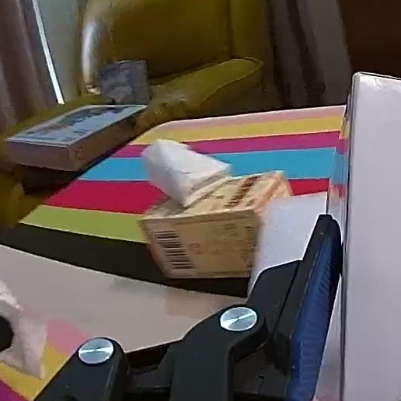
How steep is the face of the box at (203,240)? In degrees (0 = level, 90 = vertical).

89°

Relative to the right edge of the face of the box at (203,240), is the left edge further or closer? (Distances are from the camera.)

Further

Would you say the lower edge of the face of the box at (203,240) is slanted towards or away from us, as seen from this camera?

Away from us

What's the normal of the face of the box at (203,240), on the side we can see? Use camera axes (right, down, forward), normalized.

(-0.46, 0.50, -0.74)

